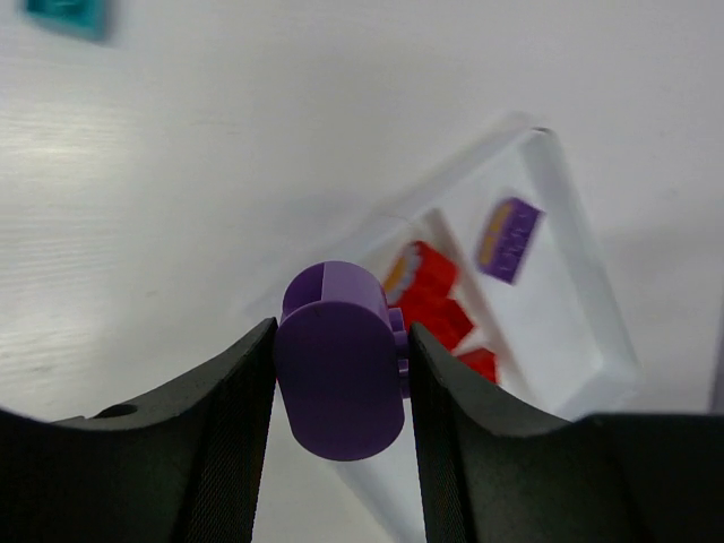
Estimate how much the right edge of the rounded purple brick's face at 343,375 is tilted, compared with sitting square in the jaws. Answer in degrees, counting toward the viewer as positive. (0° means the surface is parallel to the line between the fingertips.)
-1
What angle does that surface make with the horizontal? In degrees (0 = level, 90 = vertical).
23°
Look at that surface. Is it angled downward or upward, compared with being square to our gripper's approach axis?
up
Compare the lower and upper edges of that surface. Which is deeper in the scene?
lower
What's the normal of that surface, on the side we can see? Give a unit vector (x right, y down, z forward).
x=0.01, y=0.30, z=-0.95
